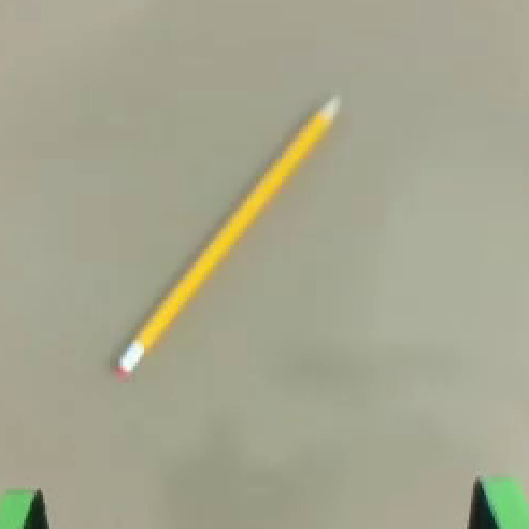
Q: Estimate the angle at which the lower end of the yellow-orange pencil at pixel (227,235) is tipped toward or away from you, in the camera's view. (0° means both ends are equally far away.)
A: 3 deg toward
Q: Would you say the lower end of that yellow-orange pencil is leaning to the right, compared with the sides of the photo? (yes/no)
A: No
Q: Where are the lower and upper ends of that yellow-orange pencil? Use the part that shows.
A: (117,373) and (340,98)
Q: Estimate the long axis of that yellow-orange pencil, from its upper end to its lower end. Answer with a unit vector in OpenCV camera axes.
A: (-0.63, 0.78, -0.04)
